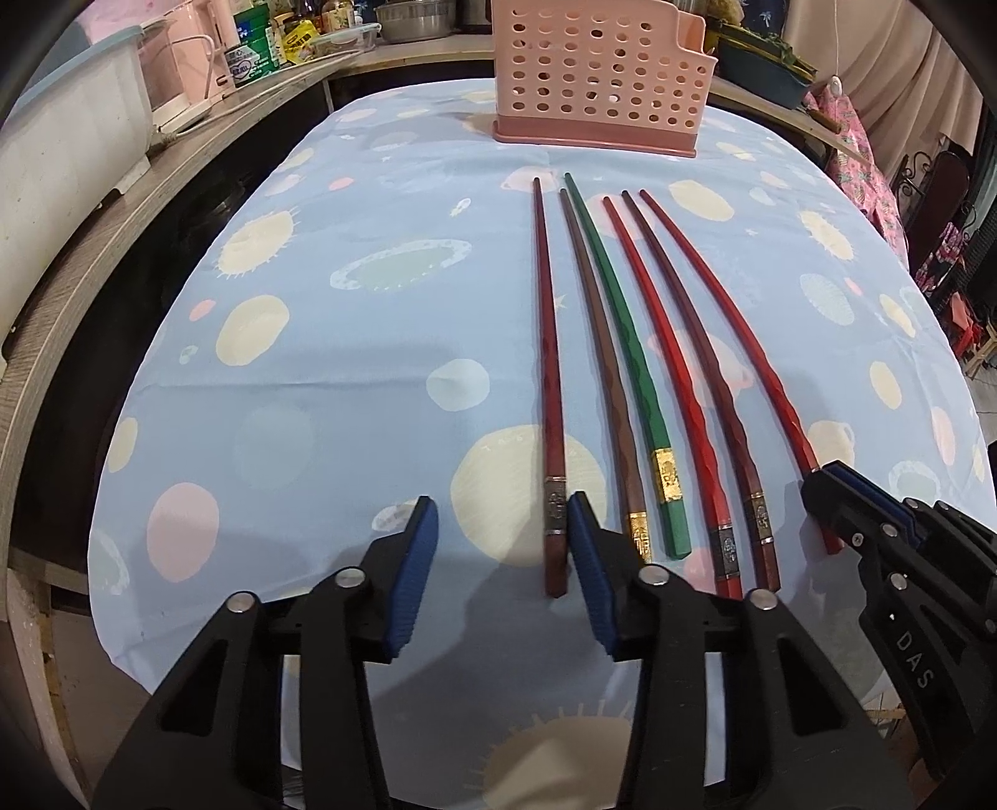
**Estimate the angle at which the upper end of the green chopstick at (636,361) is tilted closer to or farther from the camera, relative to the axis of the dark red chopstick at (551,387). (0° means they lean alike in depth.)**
1° closer to the camera

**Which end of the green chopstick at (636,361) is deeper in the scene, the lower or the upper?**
the upper end

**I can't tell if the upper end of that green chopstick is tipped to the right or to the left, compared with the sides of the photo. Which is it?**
to the left

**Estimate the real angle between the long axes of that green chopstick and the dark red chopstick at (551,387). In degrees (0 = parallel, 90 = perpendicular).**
5°

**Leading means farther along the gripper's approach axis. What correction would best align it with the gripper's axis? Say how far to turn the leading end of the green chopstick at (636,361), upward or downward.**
turn it 46° downward

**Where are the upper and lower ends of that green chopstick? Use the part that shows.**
(565,173) and (681,558)

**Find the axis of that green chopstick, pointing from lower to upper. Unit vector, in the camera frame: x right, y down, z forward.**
[-0.06, -0.87, 0.48]

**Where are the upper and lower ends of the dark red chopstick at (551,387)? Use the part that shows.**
(535,177) and (555,597)

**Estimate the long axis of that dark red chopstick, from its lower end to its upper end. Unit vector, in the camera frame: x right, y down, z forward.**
[0.03, -0.88, 0.47]

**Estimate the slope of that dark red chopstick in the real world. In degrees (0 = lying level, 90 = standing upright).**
0°

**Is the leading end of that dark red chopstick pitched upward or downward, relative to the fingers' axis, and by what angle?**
46° upward

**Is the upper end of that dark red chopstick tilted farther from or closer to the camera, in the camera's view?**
farther from the camera

